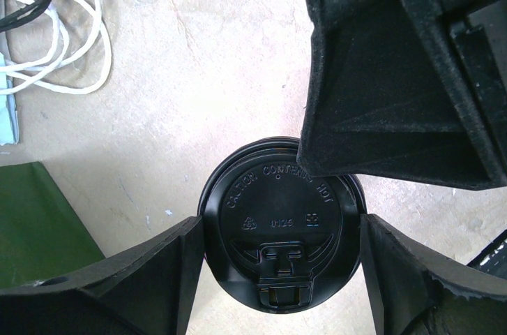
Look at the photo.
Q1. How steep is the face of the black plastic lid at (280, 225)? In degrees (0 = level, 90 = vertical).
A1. 4 degrees

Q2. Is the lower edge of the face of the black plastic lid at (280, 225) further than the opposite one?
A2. yes

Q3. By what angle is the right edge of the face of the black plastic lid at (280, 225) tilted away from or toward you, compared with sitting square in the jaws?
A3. 0 degrees

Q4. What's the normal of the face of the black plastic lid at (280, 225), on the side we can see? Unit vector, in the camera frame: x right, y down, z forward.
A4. (-0.14, 0.14, -0.98)

